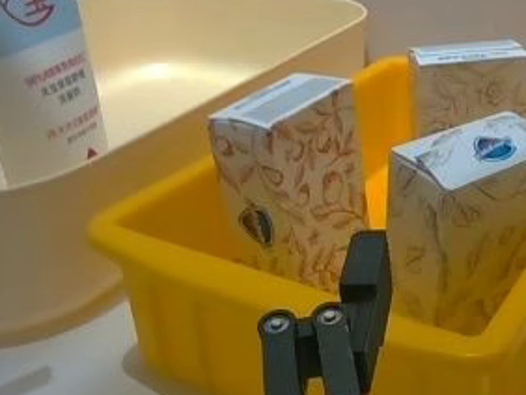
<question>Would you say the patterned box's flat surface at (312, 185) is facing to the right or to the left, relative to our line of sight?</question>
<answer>To the right.</answer>
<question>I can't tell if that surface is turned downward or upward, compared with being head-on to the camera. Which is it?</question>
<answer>Downward.</answer>
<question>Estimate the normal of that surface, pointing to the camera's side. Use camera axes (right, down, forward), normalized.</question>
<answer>x=0.74, y=0.18, z=-0.65</answer>
